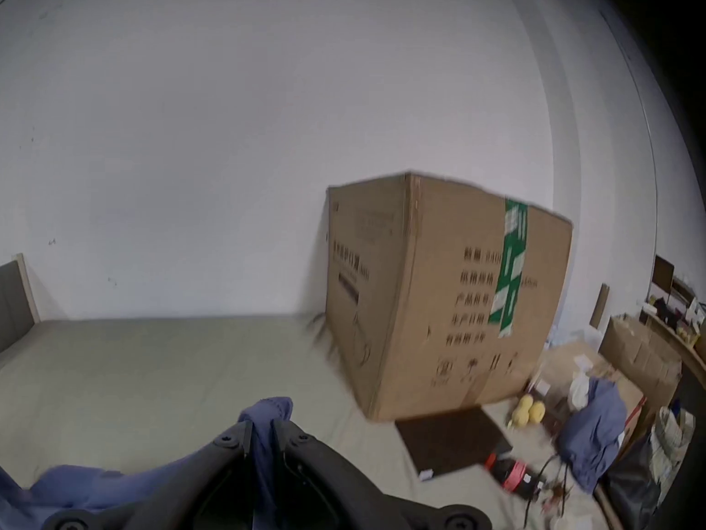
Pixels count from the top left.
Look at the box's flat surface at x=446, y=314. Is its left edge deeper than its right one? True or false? false
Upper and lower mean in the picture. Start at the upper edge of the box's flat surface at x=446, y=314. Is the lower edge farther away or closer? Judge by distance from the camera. farther away
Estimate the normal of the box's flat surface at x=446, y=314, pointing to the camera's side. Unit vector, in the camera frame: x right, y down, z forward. [0.26, 0.23, -0.94]
